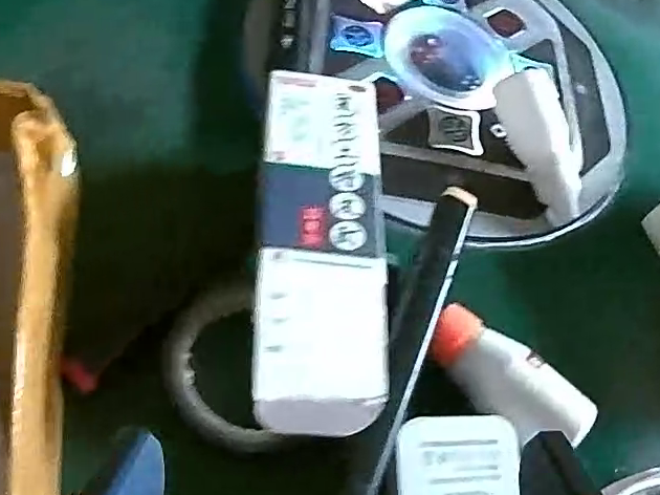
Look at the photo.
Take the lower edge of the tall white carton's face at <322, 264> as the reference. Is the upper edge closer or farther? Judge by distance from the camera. Farther
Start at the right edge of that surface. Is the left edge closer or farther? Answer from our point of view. Closer
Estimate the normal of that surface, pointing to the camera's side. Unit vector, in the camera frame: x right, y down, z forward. [0.24, -0.47, -0.85]
